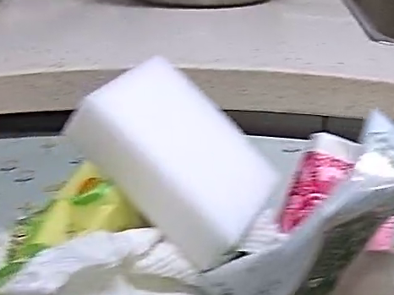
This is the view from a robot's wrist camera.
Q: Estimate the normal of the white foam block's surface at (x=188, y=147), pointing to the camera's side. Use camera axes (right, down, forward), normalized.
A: x=0.56, y=-0.50, z=-0.66
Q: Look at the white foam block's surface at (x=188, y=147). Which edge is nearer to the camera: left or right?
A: Left.
